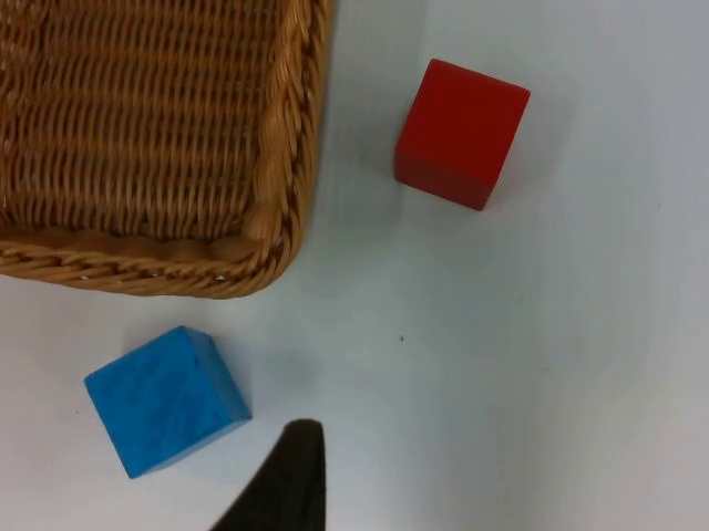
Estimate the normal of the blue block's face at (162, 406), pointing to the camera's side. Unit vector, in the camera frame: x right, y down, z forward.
[-0.03, -0.19, -0.98]
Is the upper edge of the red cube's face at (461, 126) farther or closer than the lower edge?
Farther.
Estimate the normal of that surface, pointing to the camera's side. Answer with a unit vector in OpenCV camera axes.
[-0.05, -0.16, -0.99]
